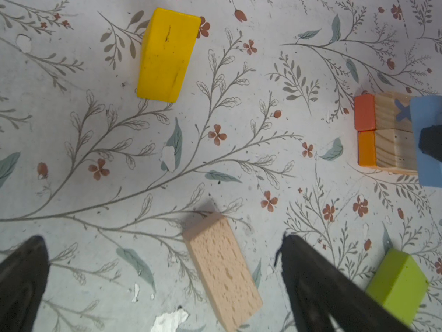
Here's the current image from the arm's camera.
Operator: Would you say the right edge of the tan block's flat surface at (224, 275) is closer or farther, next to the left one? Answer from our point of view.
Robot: farther
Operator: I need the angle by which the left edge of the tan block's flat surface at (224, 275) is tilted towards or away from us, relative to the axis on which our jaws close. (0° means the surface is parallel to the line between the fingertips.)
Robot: towards by 16°
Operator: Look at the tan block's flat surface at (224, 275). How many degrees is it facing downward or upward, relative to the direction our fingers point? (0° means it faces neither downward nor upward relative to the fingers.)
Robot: up by 37°
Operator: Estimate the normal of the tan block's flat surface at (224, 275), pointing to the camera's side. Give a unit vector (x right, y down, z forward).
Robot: x=0.48, y=0.03, z=-0.88
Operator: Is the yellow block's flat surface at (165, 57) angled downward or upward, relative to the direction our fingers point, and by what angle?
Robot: down by 9°
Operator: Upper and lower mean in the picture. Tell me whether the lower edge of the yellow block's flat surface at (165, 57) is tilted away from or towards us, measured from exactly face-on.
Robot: away
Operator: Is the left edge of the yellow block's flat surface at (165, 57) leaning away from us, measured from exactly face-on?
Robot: no
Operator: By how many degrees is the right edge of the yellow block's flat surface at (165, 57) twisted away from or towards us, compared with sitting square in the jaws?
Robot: away by 8°
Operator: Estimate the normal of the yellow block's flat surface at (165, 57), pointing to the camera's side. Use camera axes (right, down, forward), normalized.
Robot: x=0.30, y=0.72, z=-0.62
